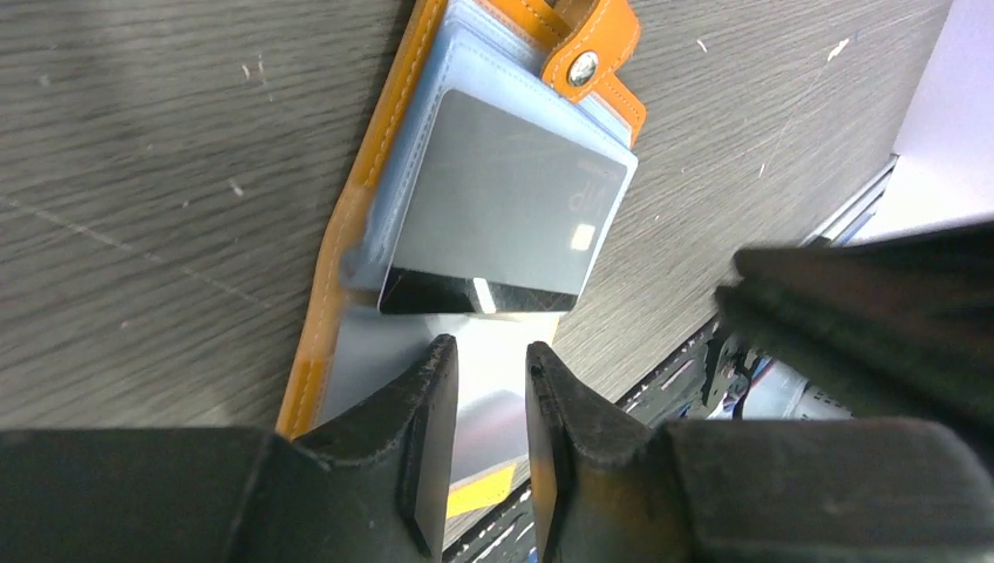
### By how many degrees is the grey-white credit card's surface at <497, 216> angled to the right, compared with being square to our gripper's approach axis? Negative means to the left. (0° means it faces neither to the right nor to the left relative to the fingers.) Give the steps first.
Normal (right, down, forward): (0.65, 0.39, -0.65)
Fingers: (0.00, -0.76, 0.65)
Result: 42

